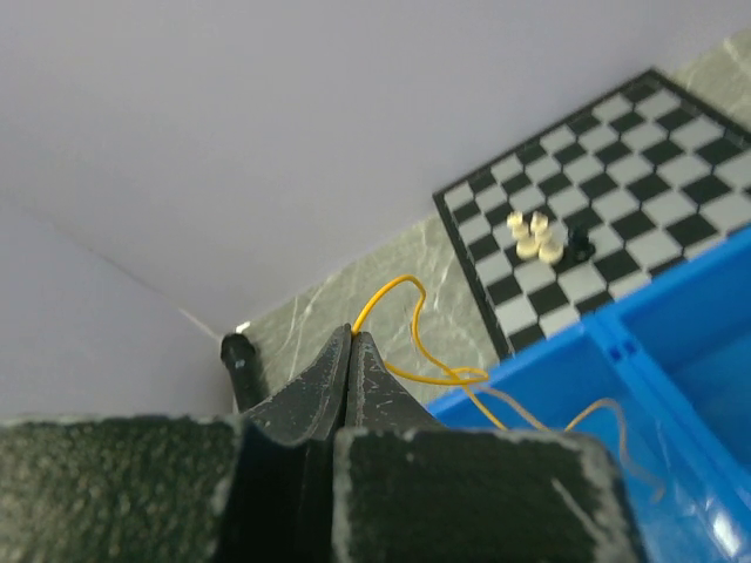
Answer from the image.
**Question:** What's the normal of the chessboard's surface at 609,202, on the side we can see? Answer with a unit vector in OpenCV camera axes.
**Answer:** (-0.52, -0.55, -0.66)

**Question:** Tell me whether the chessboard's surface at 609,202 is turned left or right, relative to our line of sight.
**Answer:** Left.

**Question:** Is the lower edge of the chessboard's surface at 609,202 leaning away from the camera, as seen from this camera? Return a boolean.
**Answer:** False

